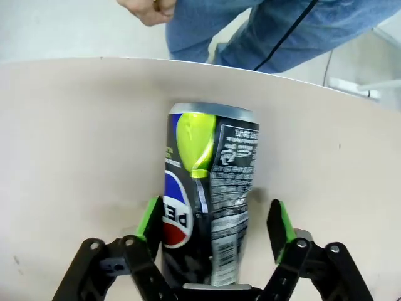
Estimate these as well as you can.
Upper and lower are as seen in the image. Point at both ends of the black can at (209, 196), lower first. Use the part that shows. (202, 289) and (214, 103)
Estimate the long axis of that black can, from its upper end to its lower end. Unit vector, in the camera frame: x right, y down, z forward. x=-0.05, y=0.99, z=0.16
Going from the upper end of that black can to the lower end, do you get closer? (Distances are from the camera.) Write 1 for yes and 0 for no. 0
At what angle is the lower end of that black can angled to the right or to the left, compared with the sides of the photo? 4° to the left
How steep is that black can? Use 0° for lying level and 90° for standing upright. 6°
